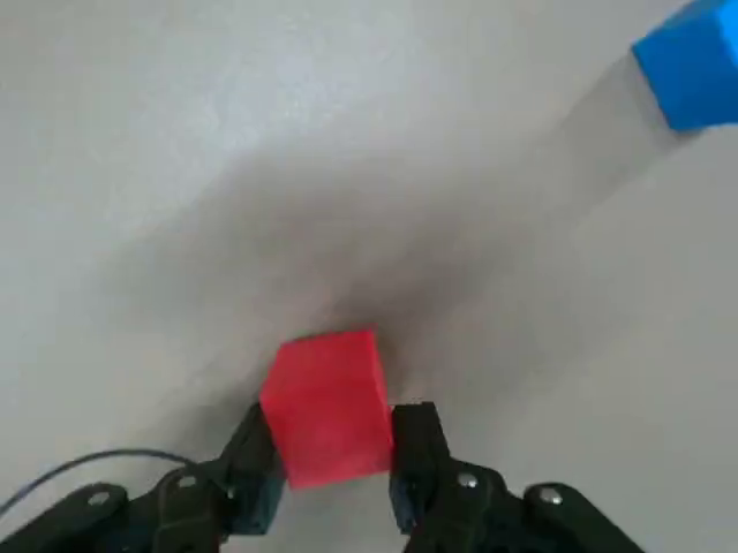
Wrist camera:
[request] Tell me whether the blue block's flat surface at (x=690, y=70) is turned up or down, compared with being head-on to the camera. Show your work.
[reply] Normal (right, down, forward): x=-0.82, y=0.58, z=0.05
Result: Down.
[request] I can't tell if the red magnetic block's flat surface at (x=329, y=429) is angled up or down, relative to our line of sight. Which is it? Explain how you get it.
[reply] Normal (right, down, forward): x=-0.01, y=0.21, z=-0.98
Result: Down.
